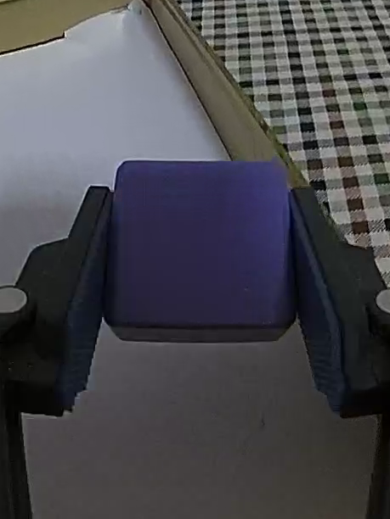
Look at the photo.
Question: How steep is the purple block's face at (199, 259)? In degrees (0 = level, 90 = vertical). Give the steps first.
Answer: Normal (right, down, forward): x=-0.01, y=-0.14, z=-0.99
Up: x=-0.06, y=-0.56, z=-0.82
Result: 26°

